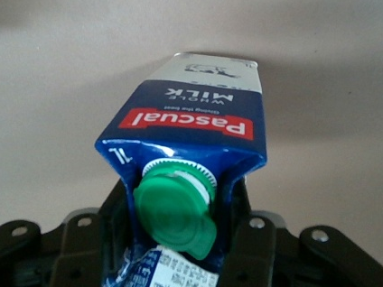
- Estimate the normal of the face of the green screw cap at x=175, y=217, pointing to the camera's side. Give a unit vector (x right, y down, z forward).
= [-0.27, 0.38, -0.89]
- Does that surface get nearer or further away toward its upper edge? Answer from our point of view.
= Nearer
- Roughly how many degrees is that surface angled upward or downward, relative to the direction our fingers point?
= Down by 6 degrees
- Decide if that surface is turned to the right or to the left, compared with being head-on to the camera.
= Left
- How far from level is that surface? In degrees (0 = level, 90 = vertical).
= 10 degrees
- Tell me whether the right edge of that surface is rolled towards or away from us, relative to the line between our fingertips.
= Towards
